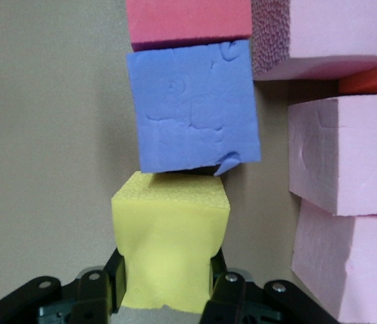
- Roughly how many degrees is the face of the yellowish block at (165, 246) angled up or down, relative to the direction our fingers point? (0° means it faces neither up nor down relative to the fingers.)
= down by 8 degrees
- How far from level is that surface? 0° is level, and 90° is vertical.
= 8 degrees
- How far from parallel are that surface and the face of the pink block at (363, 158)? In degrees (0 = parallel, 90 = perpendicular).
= 8 degrees
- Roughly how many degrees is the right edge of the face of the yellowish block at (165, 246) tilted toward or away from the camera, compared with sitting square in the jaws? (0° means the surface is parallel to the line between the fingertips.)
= toward the camera by 3 degrees
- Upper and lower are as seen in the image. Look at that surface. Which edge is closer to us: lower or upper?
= the upper edge
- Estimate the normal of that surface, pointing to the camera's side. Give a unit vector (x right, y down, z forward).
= [-0.03, 0.22, -0.97]
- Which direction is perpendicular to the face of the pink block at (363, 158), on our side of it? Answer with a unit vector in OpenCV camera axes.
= [0.03, 0.11, -0.99]
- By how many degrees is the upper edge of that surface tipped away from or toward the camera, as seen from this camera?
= toward the camera by 7 degrees
